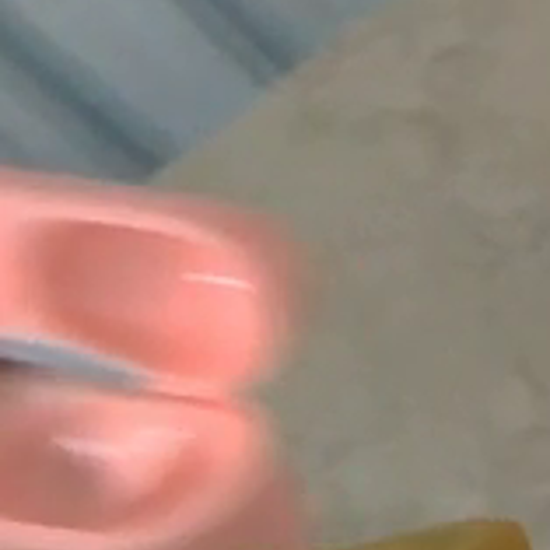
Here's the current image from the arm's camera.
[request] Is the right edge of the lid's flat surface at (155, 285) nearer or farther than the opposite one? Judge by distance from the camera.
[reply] nearer
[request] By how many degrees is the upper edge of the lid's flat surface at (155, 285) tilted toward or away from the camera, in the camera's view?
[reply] toward the camera by 16°
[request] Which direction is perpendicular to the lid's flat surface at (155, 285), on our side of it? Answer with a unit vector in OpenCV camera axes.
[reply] x=-0.49, y=0.24, z=-0.84
